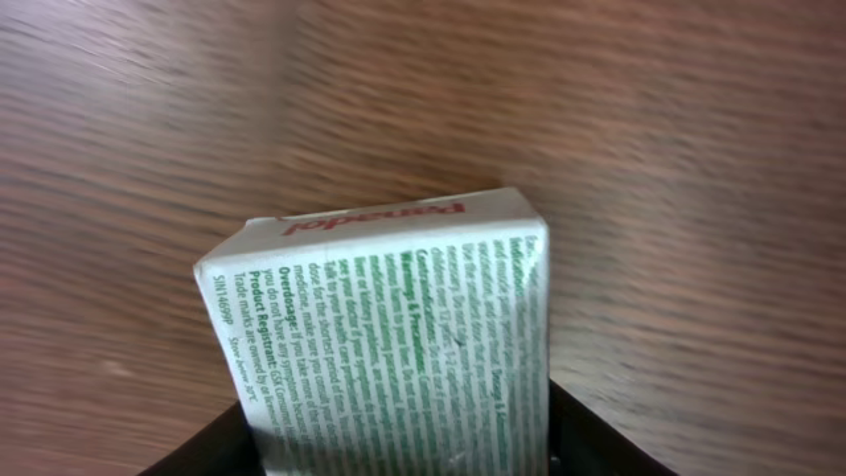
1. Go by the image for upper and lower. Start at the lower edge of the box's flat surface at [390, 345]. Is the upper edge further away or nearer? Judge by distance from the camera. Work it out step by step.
Normal (right, down, forward): [0.04, 0.31, -0.95]
Result: Nearer
